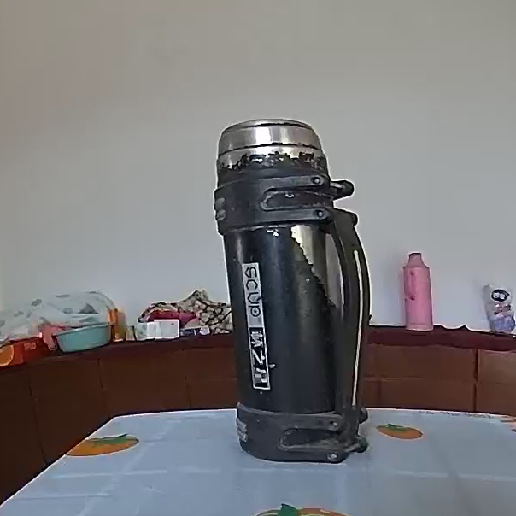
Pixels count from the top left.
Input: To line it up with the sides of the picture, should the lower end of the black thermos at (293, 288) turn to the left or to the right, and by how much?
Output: Turn it 7° left
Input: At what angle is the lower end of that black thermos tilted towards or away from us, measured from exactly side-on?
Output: 0°
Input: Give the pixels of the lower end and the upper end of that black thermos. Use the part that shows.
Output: (308, 463) and (266, 118)
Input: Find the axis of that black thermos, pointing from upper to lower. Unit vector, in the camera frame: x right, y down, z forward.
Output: x=0.11, y=0.99, z=-0.07
